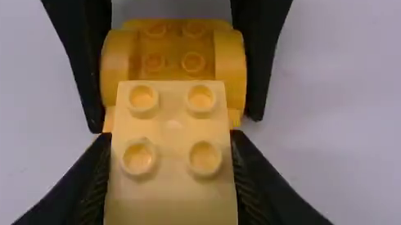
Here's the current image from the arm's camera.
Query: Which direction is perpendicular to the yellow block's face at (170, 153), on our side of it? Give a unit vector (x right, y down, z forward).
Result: (0.08, -0.41, -0.91)
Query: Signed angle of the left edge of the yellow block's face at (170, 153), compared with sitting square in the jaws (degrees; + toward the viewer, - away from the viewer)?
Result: 1
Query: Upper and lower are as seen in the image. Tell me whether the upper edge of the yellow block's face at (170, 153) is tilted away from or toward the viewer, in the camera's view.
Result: away
